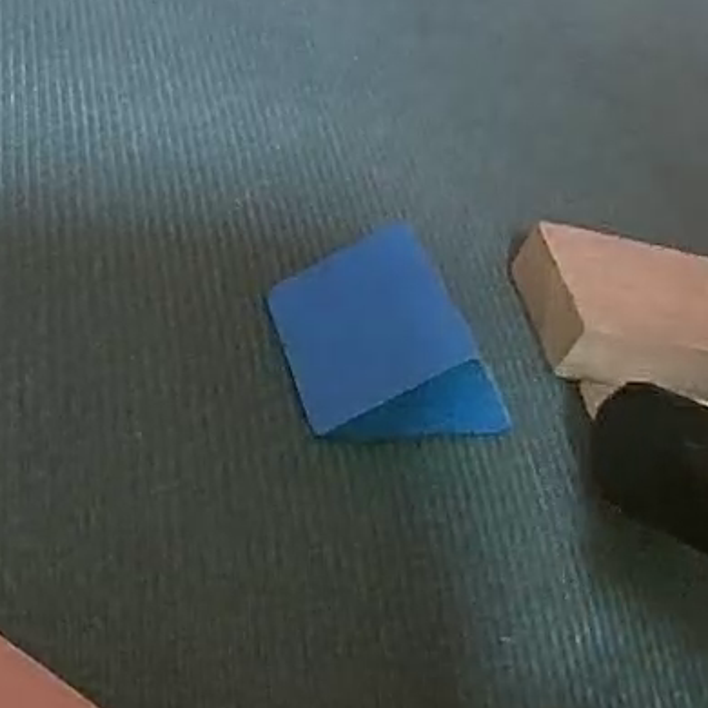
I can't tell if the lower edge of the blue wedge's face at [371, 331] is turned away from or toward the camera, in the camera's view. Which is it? Toward
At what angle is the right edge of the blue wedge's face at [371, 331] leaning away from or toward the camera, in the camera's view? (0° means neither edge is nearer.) 21° toward
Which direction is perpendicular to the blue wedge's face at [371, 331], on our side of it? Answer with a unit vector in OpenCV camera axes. [-0.32, -0.47, -0.82]
